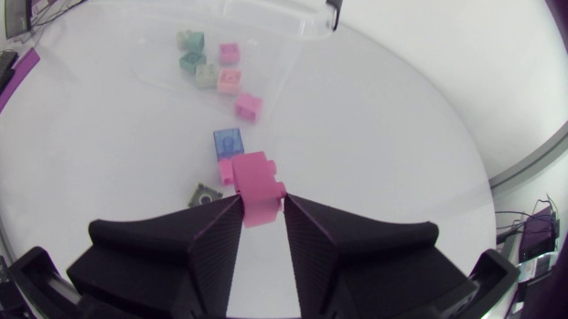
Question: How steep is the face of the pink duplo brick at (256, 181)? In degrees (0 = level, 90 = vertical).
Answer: 11 degrees.

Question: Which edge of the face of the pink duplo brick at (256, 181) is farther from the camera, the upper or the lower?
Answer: The upper edge.

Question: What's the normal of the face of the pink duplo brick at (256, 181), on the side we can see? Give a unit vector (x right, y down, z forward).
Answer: [0.05, -0.40, -0.92]

